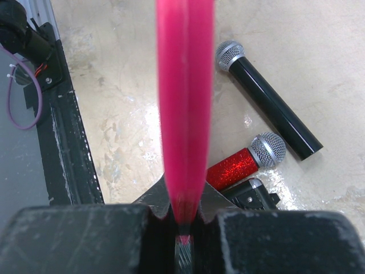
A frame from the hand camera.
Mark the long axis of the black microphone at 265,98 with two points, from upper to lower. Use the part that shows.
220,44 and 312,153
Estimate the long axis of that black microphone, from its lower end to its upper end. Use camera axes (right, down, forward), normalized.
x=-0.51, y=-0.79, z=0.34
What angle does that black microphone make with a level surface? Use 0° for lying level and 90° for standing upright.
3°
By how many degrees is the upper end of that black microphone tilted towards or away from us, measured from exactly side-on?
17° away
